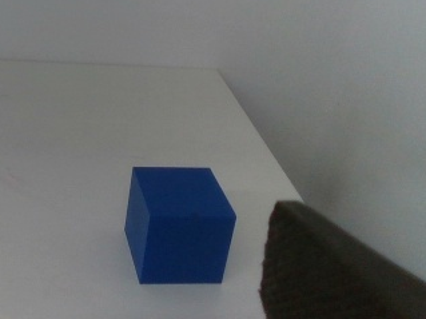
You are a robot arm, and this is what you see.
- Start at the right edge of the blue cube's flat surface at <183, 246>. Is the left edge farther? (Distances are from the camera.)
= no
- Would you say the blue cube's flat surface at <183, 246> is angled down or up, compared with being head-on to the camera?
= down
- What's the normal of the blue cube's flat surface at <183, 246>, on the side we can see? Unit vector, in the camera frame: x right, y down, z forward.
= x=0.26, y=0.58, z=-0.77
